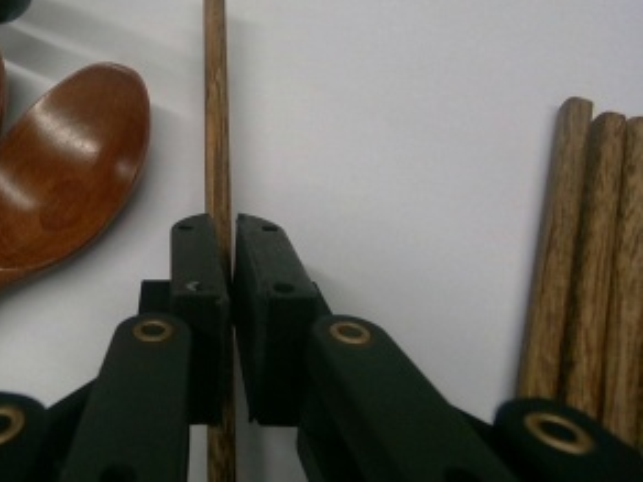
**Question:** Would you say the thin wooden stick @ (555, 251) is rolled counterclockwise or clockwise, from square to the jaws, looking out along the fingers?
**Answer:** clockwise

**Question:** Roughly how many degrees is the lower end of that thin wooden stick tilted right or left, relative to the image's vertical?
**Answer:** left by 8°

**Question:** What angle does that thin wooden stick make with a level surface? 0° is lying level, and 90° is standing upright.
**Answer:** 0°

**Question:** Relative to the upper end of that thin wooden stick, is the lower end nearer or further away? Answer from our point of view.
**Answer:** nearer

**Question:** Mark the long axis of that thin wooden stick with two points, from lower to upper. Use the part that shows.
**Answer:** (535, 399) and (577, 99)

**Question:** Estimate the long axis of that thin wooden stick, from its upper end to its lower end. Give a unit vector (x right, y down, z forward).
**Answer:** x=-0.31, y=0.82, z=-0.48

